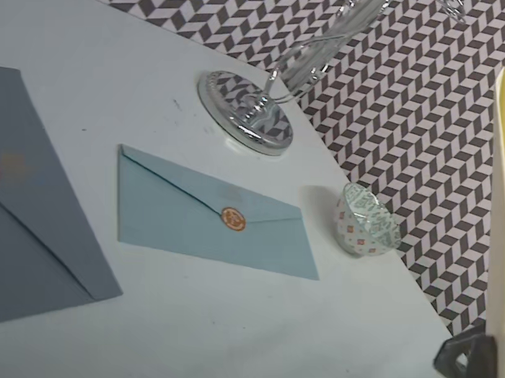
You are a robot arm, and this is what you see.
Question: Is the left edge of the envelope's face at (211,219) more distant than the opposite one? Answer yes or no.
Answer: No.

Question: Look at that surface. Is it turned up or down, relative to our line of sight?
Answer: Up.

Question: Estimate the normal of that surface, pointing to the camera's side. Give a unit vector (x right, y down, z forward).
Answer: [0.61, -0.61, -0.52]

